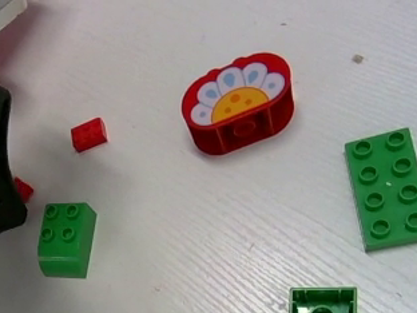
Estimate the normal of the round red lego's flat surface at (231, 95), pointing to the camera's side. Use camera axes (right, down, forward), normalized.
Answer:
(-0.21, -0.48, -0.85)
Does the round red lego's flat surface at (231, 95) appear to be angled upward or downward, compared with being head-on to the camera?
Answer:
up
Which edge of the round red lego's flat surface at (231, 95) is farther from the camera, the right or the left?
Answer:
left
